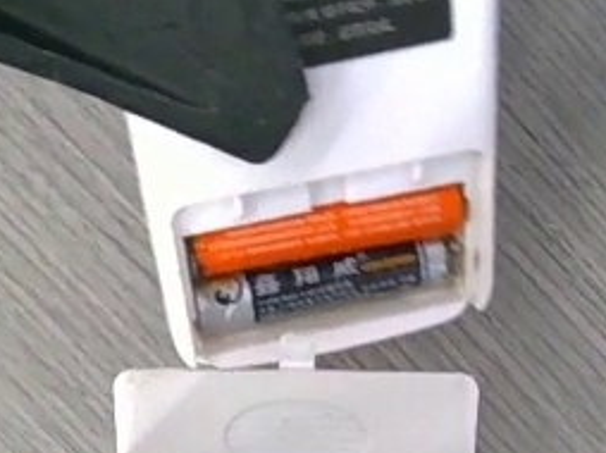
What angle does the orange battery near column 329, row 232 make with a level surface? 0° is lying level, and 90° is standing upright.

17°.

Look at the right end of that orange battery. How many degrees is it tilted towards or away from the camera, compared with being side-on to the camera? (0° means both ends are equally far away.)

12° away from the camera.

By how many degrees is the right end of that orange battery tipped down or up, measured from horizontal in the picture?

11° up.

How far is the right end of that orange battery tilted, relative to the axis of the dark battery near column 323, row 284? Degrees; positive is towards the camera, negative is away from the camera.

-3

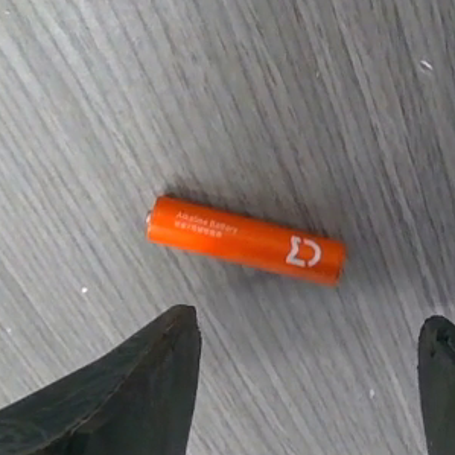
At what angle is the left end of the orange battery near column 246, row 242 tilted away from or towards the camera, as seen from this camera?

1° away from the camera.

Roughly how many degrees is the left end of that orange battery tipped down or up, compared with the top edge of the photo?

14° up.

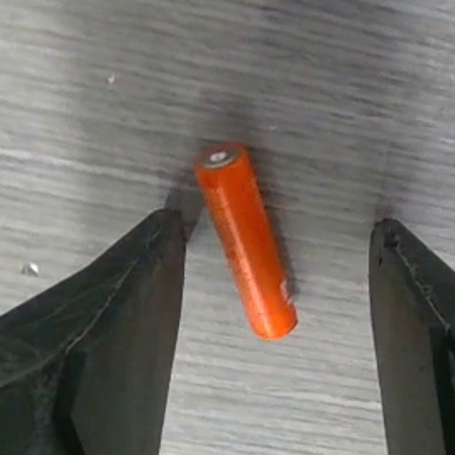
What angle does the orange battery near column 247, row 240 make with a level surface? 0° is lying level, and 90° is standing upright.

3°.

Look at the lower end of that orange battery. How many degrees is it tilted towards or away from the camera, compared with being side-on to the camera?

32° away from the camera.

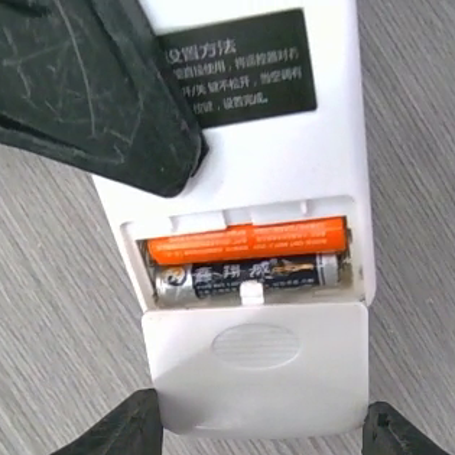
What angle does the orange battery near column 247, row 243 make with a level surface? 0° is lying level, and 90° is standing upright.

2°.

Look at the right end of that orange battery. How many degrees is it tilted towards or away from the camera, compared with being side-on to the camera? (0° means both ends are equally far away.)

9° towards the camera.

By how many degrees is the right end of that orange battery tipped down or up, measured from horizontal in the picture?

6° up.

